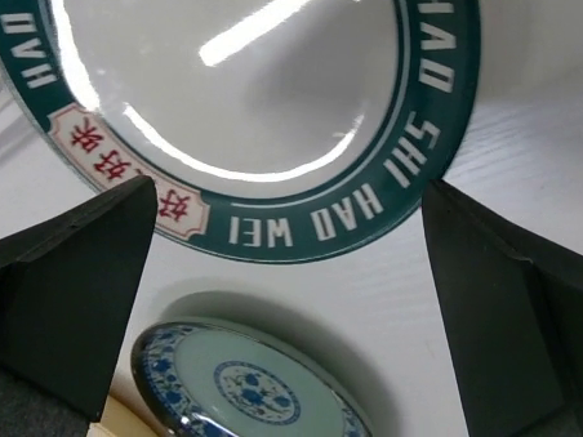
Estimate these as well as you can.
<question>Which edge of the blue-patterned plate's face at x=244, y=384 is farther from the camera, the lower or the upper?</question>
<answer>lower</answer>
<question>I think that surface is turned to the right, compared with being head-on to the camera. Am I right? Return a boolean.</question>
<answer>false</answer>
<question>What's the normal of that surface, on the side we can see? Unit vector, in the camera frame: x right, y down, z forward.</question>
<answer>x=-0.36, y=0.62, z=-0.70</answer>
